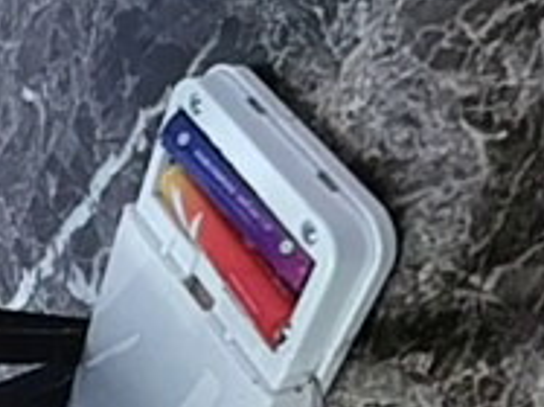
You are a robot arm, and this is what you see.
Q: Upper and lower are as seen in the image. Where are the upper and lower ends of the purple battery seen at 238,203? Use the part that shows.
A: 168,121 and 309,285
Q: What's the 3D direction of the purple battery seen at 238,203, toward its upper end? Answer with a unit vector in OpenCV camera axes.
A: [-0.57, -0.64, 0.51]
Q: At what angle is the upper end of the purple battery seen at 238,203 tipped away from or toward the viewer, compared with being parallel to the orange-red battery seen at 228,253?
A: 2 degrees toward
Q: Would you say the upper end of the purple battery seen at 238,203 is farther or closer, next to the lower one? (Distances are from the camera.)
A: farther
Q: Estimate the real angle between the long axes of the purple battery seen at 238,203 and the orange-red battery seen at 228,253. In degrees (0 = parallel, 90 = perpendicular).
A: 2 degrees
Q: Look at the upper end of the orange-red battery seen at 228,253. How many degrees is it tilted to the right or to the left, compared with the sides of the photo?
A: 38 degrees left
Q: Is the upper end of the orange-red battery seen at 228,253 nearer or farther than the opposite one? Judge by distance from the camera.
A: farther
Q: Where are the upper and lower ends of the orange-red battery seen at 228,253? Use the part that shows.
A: 163,171 and 292,333
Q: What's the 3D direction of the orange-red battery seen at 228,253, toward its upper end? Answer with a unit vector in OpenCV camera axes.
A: [-0.55, -0.64, 0.53]
